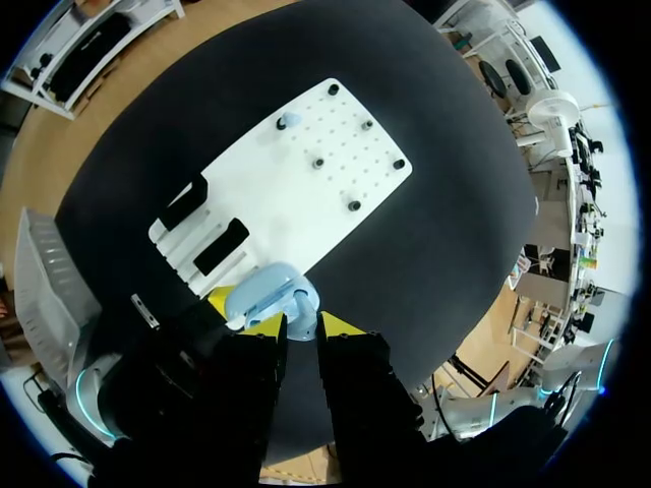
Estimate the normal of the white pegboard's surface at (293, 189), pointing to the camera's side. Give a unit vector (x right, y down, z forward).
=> [0.22, 0.11, -0.97]
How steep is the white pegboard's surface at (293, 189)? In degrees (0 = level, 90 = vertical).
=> 0 deg
